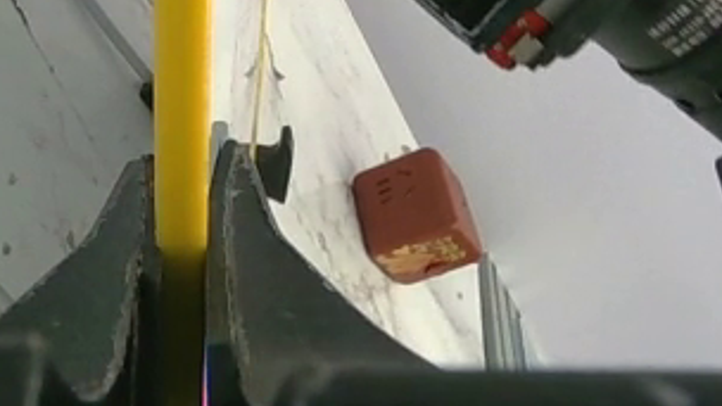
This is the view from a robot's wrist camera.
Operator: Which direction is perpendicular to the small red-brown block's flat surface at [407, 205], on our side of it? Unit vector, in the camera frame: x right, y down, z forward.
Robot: x=-0.33, y=-0.36, z=-0.87
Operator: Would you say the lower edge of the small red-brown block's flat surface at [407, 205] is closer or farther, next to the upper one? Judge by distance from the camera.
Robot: closer
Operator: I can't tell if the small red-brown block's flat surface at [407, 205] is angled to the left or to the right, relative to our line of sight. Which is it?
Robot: left
